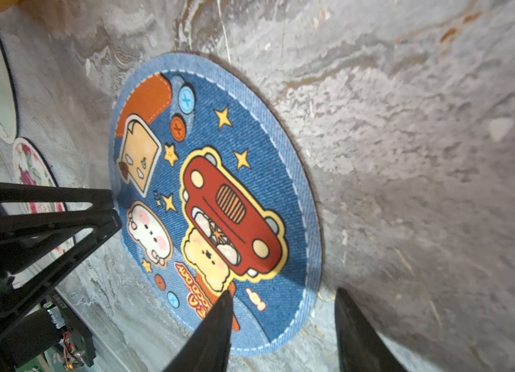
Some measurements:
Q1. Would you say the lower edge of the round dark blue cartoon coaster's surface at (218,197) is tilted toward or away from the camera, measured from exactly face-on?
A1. Away from the camera

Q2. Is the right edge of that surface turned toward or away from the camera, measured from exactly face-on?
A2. Toward the camera

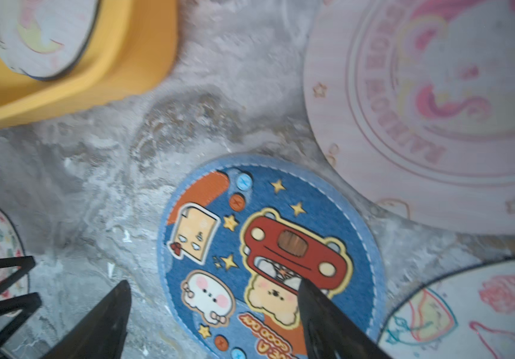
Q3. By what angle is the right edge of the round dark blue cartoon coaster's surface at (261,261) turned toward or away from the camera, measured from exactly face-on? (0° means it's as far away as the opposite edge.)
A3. 13° toward the camera

